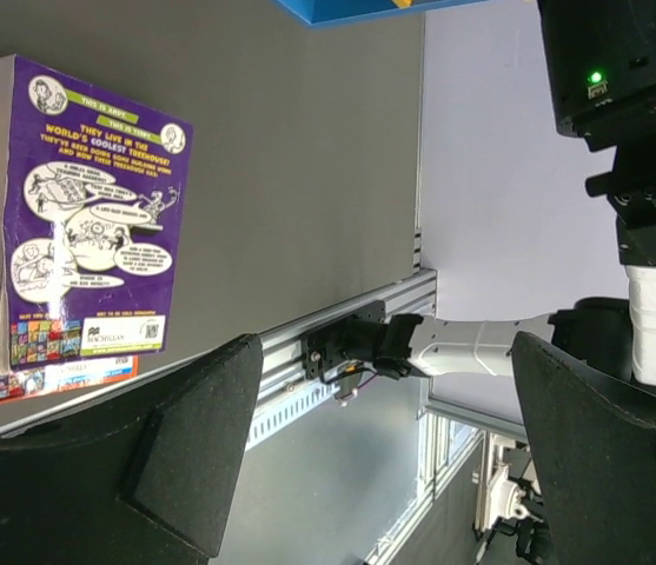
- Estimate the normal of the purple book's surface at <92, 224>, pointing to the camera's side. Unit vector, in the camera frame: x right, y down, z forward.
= x=0.81, y=0.13, z=-0.57
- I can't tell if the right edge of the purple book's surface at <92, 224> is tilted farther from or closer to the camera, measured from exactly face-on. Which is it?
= farther from the camera
